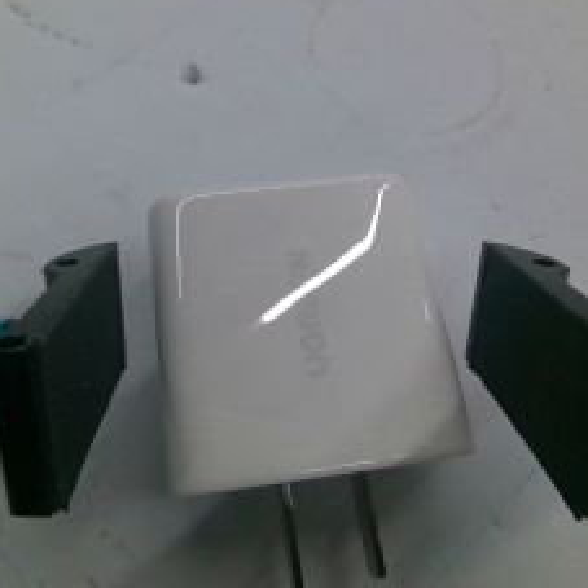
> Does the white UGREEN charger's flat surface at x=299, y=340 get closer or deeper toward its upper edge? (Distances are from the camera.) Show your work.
Normal (right, down, forward): x=0.06, y=-0.32, z=-0.95
Result: deeper
